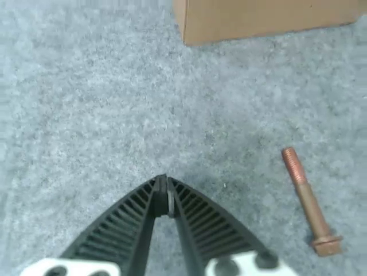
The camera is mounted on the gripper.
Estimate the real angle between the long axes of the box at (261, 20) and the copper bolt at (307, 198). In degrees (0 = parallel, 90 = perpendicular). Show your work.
Ends: right (364, 15); left (174, 27)
Axis, left to right (right, down, forward): [0.97, -0.16, 0.21]
Other ends: upper (286, 148); lower (329, 255)
Other axis, lower to upper: [-0.15, -0.85, 0.51]
Result: 85 degrees.
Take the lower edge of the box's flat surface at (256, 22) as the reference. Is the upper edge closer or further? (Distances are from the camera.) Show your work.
Normal (right, down, forward): [0.23, 0.88, -0.41]
Result: Closer.
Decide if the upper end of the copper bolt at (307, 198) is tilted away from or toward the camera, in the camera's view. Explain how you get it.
Ends: upper (286, 148); lower (329, 255)
Axis, lower to upper (right, down, forward): [-0.15, -0.85, 0.51]
Result: Away from the camera.
